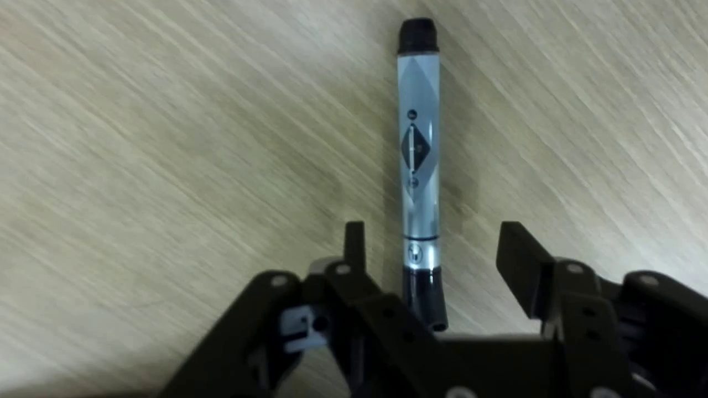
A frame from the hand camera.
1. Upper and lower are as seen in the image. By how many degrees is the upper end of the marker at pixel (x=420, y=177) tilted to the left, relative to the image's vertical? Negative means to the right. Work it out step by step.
Ends: upper (x=417, y=18); lower (x=423, y=330)
Result: 1
